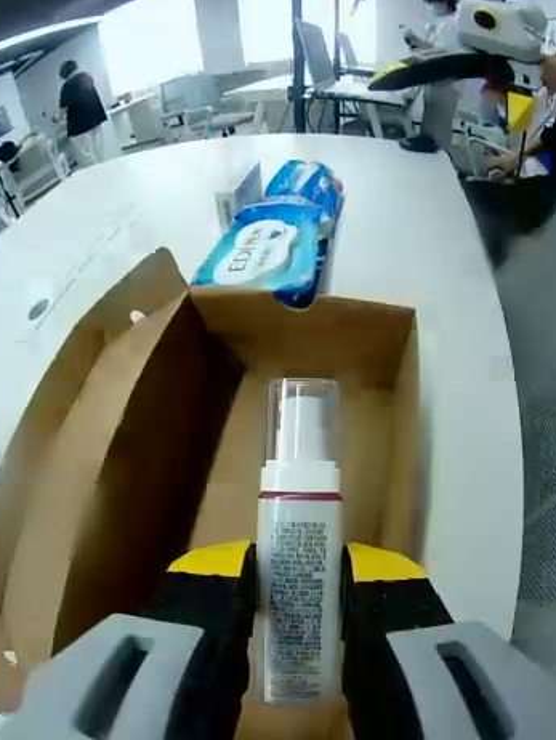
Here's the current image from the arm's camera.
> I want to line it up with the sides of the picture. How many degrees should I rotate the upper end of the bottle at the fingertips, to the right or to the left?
0°
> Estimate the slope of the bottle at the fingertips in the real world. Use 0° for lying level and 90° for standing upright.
9°
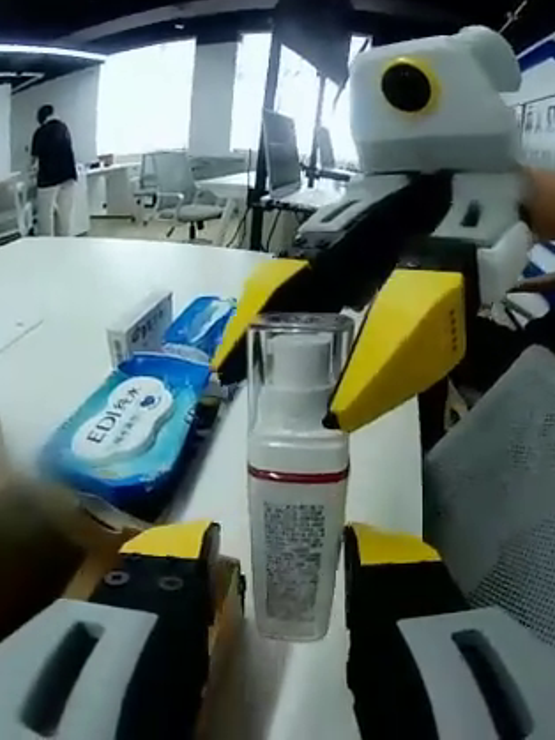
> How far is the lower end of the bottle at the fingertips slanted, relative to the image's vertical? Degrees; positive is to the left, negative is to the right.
0
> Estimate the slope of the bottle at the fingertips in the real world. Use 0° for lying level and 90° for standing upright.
63°
